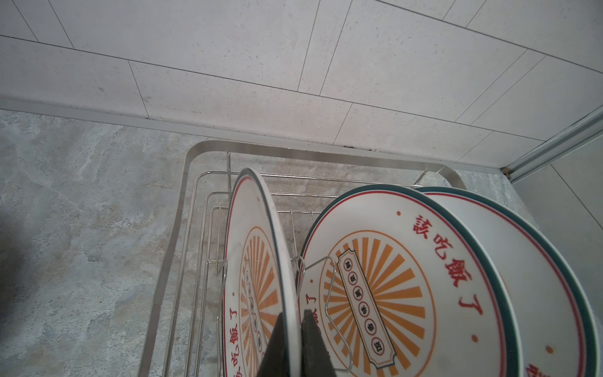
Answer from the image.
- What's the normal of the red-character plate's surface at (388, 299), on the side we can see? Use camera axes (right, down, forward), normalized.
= (-0.81, -0.23, -0.54)
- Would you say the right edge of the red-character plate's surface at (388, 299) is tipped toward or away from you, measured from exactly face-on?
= toward me
